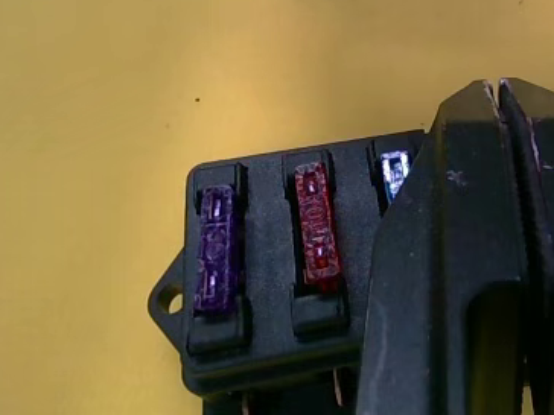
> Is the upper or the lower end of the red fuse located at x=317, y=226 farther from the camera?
upper
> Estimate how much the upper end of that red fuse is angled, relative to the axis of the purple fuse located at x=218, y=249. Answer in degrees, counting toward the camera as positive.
1
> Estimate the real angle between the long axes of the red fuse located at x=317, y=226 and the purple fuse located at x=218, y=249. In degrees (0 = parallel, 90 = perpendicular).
2°
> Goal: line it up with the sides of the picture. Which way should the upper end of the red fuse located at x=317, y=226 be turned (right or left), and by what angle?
turn it 8° right
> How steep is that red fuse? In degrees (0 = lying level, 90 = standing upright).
6°
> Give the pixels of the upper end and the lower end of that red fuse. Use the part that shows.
x=308, y=163 and x=326, y=292
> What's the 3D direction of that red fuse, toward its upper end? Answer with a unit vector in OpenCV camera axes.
x=-0.11, y=-0.89, z=0.43
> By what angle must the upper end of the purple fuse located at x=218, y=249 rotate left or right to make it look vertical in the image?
turn it 1° left
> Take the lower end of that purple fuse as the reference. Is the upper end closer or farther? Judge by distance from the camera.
farther
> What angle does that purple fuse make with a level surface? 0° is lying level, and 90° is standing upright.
7°
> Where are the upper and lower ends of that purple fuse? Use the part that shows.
x=219, y=186 and x=218, y=314
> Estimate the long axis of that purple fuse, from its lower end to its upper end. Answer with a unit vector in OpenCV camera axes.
x=-0.07, y=-0.89, z=0.45
